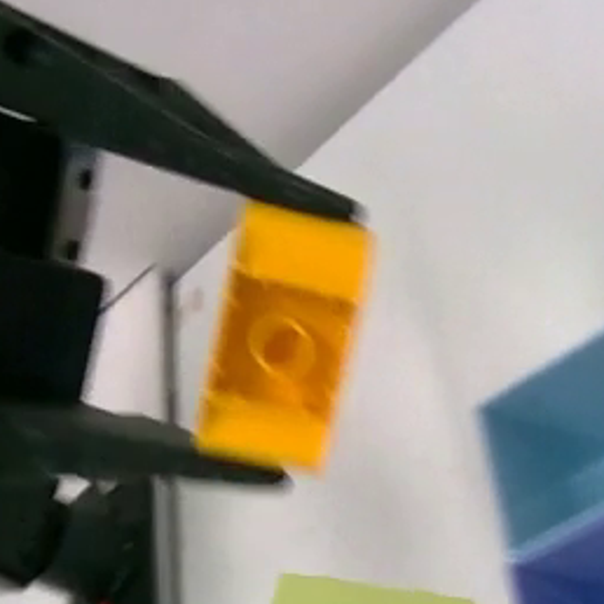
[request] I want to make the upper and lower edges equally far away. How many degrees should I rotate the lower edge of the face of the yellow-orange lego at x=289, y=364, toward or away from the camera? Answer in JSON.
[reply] {"turn": "toward", "degrees": 7}
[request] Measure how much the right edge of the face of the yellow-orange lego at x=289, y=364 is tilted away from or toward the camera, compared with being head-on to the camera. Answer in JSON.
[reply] {"direction": "away", "degrees": 3}
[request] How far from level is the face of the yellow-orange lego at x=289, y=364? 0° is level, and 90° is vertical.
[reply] 65 degrees
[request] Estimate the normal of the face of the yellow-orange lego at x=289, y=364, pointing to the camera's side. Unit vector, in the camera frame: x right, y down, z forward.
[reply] x=0.06, y=0.06, z=-1.00
